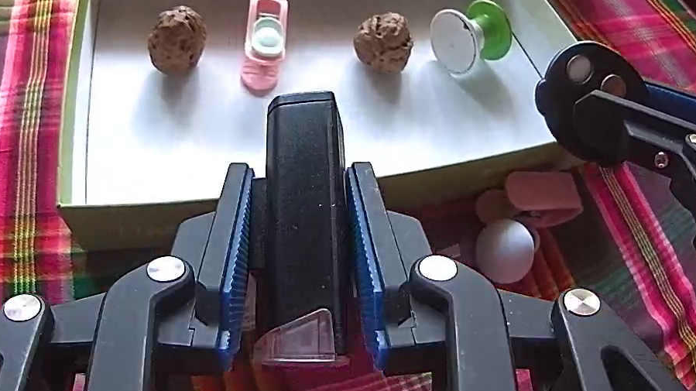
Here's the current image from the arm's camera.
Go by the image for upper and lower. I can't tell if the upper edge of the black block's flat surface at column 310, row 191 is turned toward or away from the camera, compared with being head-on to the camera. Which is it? away
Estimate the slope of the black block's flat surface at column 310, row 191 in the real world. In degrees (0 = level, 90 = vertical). 15°
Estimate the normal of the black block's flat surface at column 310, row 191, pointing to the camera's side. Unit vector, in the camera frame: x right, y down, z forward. x=0.02, y=-0.33, z=-0.94
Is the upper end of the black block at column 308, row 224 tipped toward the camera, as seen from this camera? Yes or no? no
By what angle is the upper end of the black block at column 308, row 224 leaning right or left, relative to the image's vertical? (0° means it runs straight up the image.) 0°
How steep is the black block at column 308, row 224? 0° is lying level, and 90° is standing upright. 9°
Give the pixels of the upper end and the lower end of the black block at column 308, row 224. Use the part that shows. column 307, row 92 and column 308, row 355
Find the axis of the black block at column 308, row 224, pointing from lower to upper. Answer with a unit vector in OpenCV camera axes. x=-0.04, y=-0.95, z=0.30
